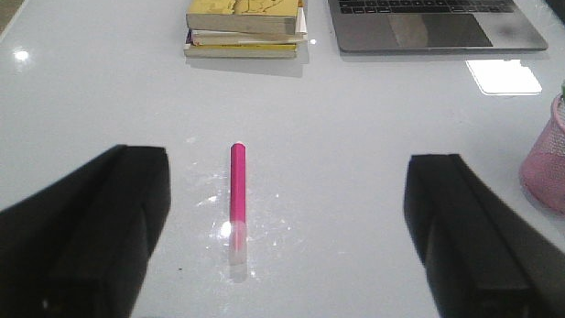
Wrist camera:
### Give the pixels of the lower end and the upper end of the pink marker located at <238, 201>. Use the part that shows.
<238, 264> and <238, 143>

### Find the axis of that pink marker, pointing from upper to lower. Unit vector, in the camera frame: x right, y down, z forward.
x=0.07, y=0.87, z=-0.49

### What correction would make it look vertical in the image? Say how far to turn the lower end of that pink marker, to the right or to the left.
0 degrees.

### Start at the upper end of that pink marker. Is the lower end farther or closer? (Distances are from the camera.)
Closer.

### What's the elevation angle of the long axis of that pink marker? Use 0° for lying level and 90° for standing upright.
8 degrees.

